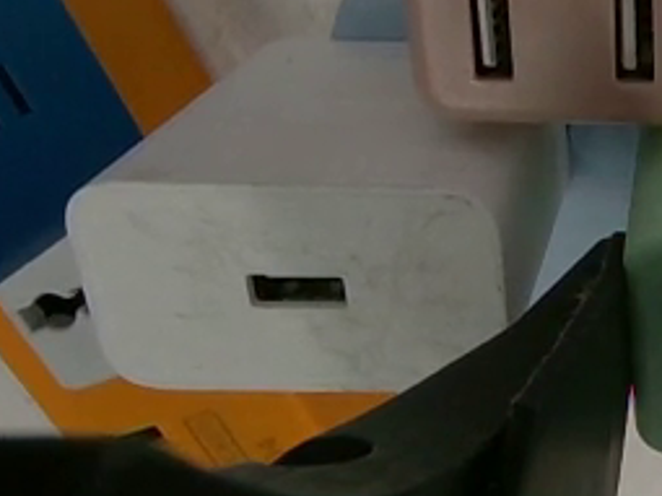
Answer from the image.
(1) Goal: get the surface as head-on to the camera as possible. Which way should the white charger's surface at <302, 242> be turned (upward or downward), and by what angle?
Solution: Turn it 31° up
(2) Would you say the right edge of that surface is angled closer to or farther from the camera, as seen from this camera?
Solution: Closer
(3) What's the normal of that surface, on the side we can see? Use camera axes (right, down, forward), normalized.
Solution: x=-0.31, y=0.50, z=-0.81
